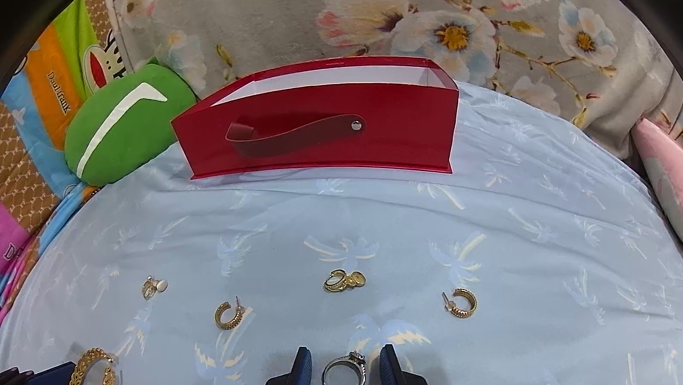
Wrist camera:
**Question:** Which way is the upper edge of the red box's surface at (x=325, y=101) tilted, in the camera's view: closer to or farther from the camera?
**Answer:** Closer to the camera.

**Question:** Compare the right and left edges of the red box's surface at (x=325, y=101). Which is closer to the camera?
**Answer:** The right edge.

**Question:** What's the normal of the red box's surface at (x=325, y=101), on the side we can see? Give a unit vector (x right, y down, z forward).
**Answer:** (-0.17, 0.58, -0.80)

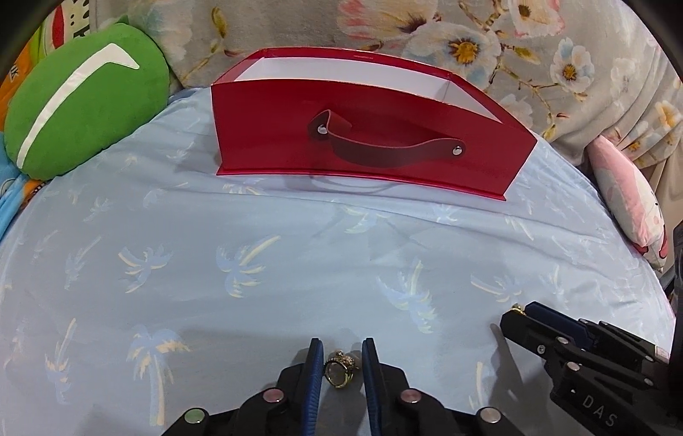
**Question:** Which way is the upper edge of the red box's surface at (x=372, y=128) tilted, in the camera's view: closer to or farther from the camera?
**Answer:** Closer to the camera.

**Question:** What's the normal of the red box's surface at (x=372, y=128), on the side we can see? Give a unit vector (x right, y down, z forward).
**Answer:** (0.07, 0.70, -0.71)

